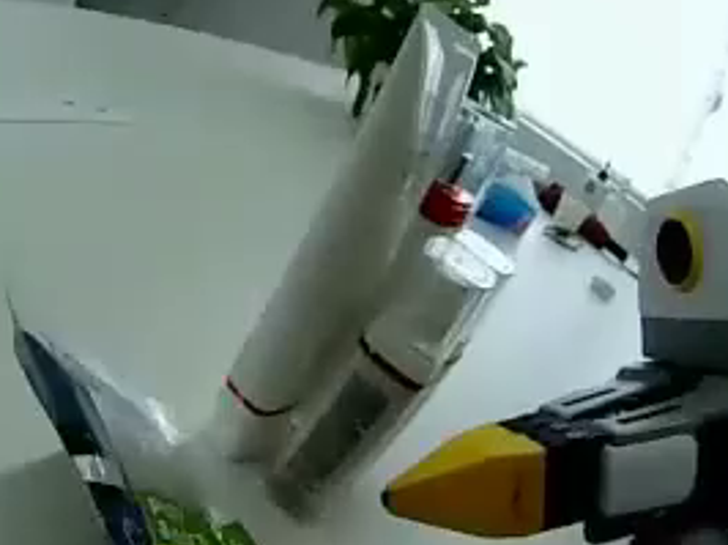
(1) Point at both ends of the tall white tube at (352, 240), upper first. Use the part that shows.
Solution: (453, 17) and (230, 454)
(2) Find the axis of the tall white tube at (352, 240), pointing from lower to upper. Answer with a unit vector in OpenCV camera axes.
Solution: [0.46, -0.81, -0.36]
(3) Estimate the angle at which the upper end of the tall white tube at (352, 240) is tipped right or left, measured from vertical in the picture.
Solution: 27° right.
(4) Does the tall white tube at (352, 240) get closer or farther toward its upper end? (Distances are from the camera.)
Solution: Closer.
